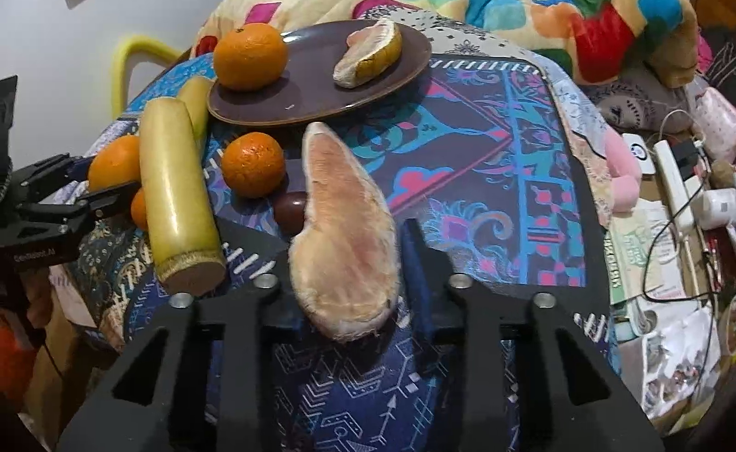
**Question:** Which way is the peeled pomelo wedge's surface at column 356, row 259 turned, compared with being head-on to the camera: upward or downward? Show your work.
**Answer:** Normal (right, down, forward): (0.43, -0.55, -0.71)
Result: Up.

